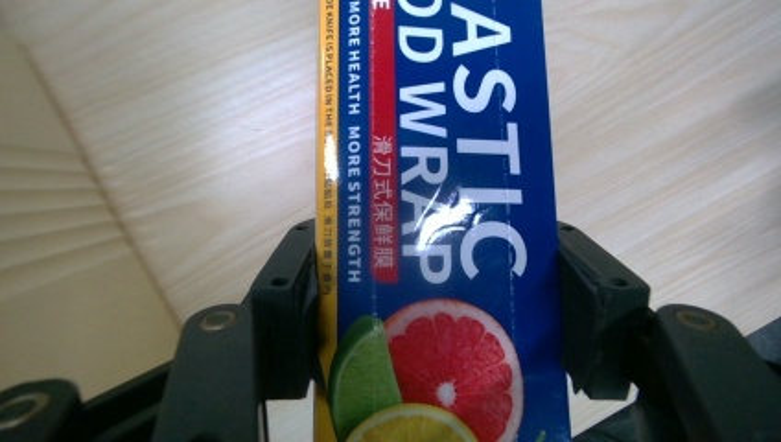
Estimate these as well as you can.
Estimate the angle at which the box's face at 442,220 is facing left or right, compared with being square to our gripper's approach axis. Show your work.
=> Normal (right, down, forward): x=0.12, y=-0.19, z=-0.97
Fingers: x=0.00, y=-0.30, z=0.95
Result: 8° right
